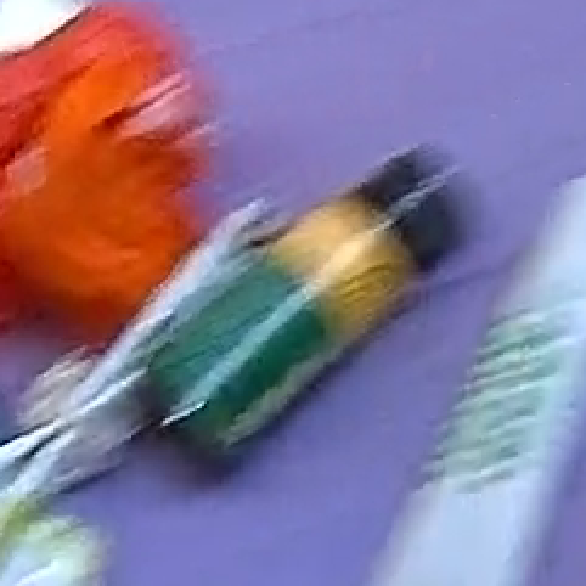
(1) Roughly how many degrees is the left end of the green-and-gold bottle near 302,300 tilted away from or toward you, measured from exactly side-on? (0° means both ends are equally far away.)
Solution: 14 degrees toward
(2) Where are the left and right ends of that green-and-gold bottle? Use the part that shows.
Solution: 159,427 and 450,176
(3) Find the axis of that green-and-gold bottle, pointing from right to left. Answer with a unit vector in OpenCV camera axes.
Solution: [-0.76, 0.61, -0.24]
